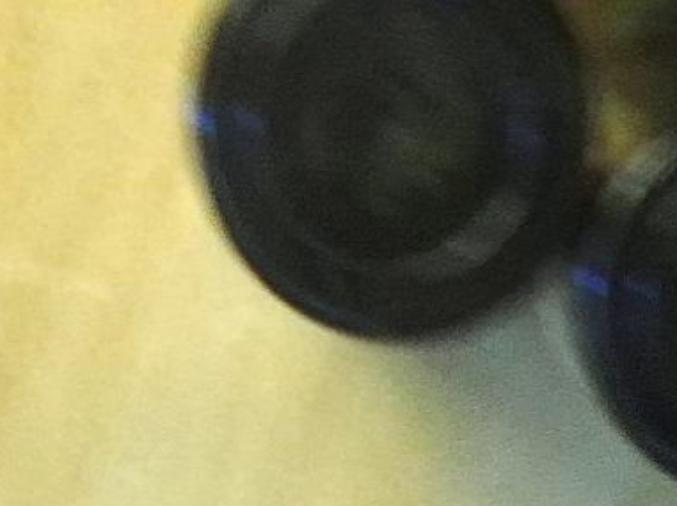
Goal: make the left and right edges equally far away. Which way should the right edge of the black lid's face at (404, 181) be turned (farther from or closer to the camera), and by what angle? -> Turn it closer to the camera by 3°.
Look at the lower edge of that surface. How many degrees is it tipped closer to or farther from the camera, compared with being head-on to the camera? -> Closer by 5°.
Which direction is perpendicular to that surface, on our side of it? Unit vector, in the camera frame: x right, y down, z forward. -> x=0.02, y=-0.05, z=-1.00
